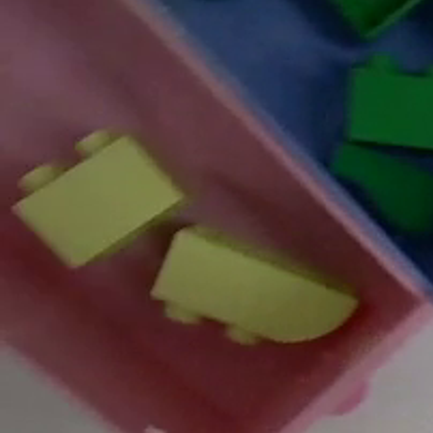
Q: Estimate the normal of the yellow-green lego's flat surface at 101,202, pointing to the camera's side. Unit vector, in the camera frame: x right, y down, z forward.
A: x=-0.15, y=0.04, z=-0.99
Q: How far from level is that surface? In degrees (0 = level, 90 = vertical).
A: 2°.
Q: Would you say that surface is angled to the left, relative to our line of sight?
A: Yes.
